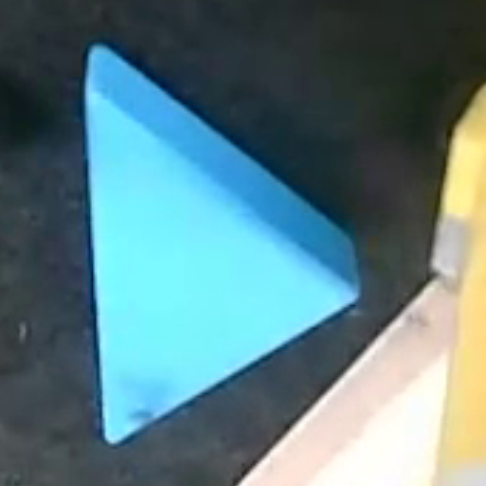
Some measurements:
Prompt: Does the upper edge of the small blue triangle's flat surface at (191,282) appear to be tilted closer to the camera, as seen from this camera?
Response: yes

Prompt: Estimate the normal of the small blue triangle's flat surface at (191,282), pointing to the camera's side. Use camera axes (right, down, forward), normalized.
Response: x=-0.06, y=0.70, z=-0.71

